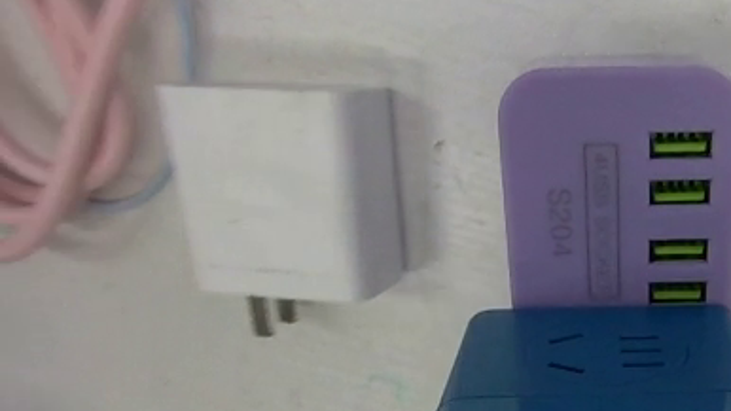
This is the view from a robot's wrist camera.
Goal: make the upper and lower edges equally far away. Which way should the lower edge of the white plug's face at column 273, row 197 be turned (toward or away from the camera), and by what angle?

Turn it toward the camera by 13 degrees.

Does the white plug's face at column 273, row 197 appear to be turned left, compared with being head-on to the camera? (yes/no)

Yes.

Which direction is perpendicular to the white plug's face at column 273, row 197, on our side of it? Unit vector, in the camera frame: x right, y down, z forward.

x=-0.44, y=0.19, z=-0.88

